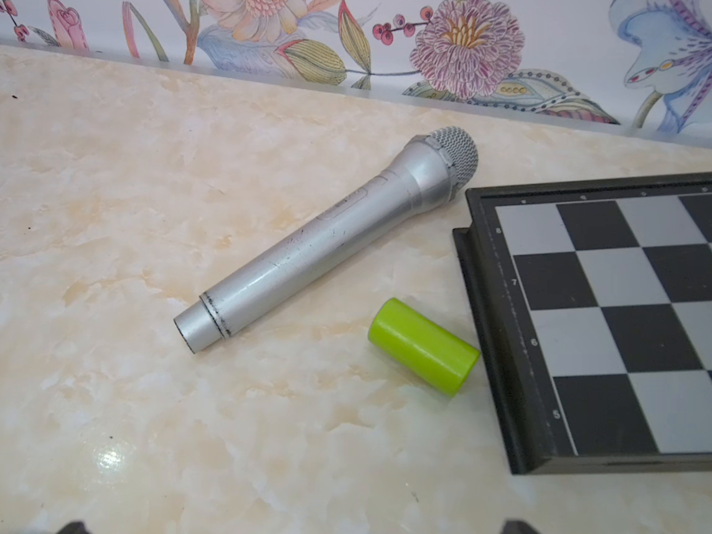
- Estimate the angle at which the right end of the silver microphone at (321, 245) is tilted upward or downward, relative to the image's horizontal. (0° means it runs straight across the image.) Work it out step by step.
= Ends: right (472, 139); left (184, 341)
Result: Up by 35°.
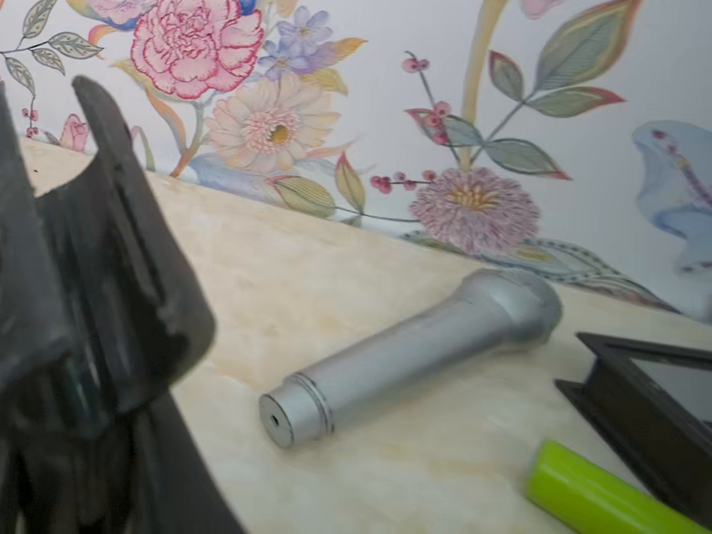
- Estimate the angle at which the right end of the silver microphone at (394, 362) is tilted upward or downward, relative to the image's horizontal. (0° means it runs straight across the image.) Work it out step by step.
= Ends: right (549, 282); left (265, 428)
Result: Up by 27°.
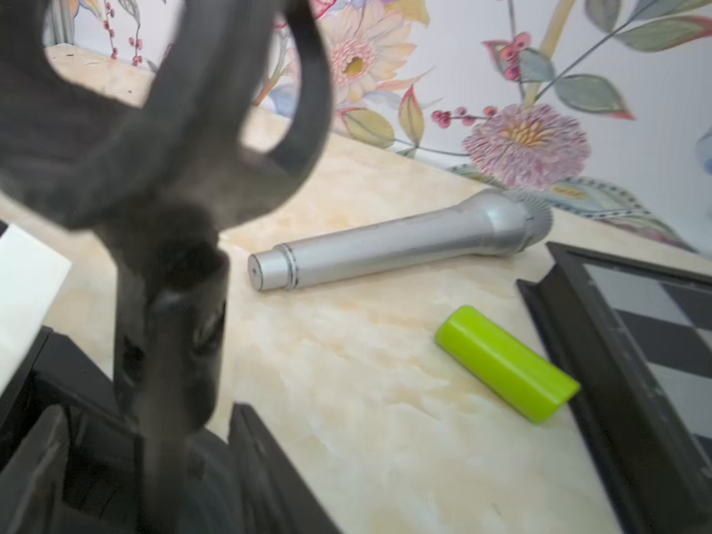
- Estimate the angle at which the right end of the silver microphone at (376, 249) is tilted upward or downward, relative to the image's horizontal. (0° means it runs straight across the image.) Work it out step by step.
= Ends: right (550, 211); left (249, 277)
Result: Up by 12°.
